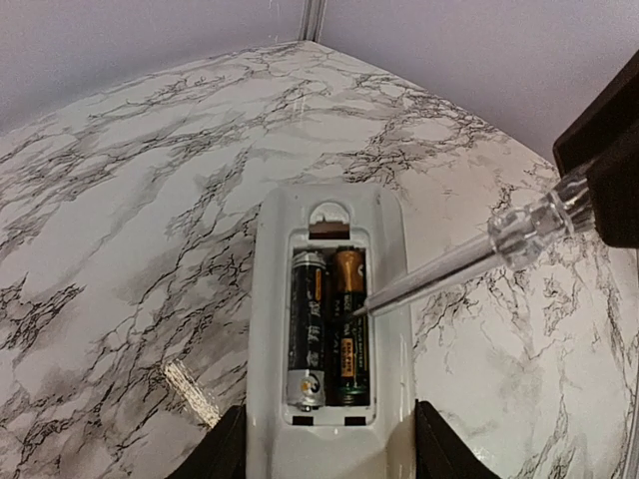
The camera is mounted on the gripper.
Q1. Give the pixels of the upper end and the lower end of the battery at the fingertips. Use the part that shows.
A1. <312, 251> and <302, 410>

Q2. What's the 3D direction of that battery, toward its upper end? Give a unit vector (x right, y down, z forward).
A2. [0.05, -0.87, 0.49]

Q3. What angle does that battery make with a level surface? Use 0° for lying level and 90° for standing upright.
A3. 13°

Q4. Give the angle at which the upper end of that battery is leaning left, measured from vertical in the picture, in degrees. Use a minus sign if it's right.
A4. -4

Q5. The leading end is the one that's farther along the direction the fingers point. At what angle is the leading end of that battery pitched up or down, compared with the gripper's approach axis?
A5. up by 38°

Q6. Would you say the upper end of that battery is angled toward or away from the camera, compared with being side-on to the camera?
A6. away

